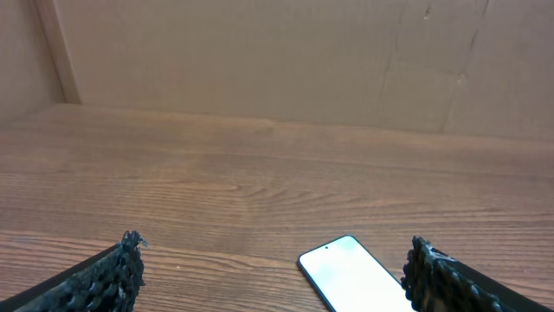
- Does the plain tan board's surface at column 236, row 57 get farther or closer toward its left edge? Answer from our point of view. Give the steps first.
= Normal (right, down, forward): (-0.08, 0.48, -0.88)
Result: farther
